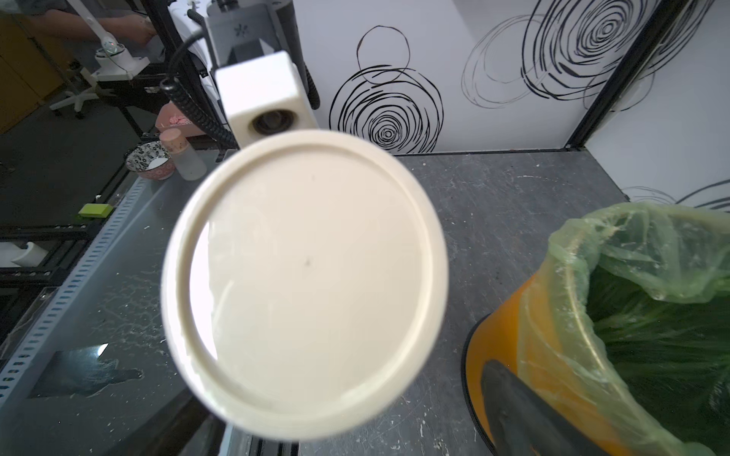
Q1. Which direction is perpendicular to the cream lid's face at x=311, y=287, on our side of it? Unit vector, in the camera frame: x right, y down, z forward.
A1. x=0.01, y=-0.26, z=-0.97

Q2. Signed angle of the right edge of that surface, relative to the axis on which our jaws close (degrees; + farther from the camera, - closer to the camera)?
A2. -1

